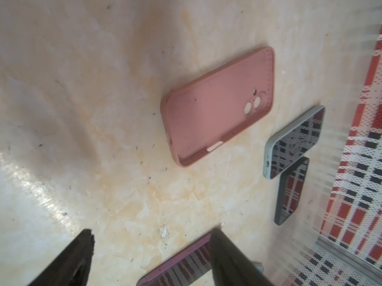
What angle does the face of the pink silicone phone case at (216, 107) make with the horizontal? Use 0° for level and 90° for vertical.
0°
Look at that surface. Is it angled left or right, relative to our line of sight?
right
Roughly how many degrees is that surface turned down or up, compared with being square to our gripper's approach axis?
4° up
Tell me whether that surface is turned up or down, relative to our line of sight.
down
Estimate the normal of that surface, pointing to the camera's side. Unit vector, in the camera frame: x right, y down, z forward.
x=0.64, y=0.33, z=-0.69
